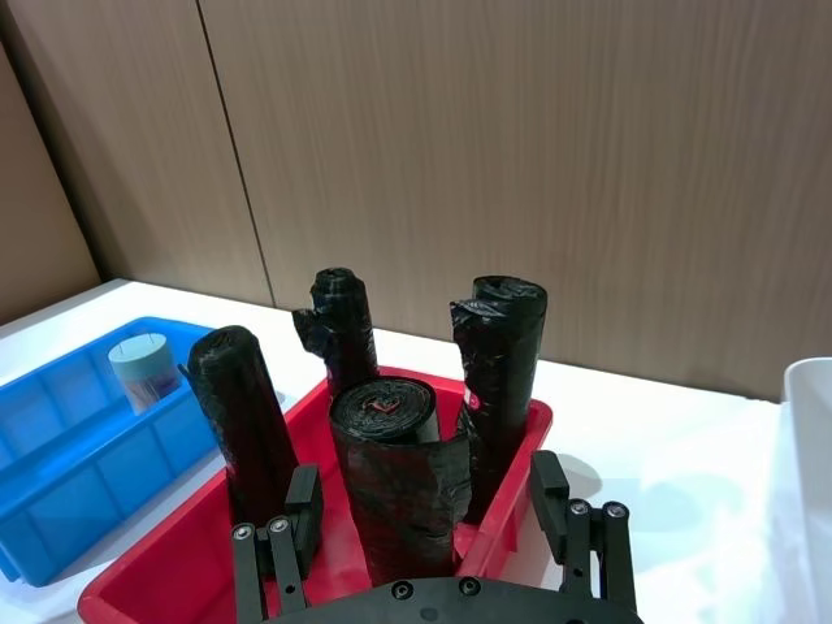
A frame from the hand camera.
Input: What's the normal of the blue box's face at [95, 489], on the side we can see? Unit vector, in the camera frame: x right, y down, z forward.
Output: [0.88, 0.21, -0.43]
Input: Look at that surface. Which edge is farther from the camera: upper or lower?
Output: the lower edge
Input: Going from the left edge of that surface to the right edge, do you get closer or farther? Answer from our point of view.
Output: farther
